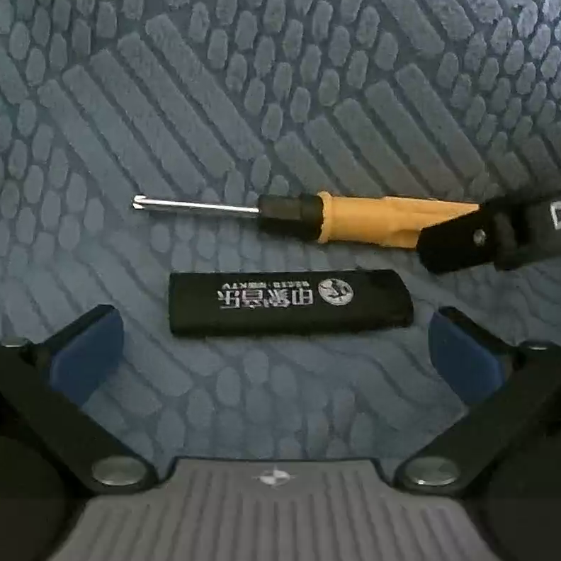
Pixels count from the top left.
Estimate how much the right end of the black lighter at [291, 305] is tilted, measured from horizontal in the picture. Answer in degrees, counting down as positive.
0

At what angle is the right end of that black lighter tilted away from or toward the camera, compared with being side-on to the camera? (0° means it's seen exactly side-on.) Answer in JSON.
{"direction": "away", "degrees": 15}

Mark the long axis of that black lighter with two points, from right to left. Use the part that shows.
[413, 302] and [168, 304]

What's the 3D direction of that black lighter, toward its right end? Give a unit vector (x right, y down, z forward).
x=0.97, y=0.01, z=0.23

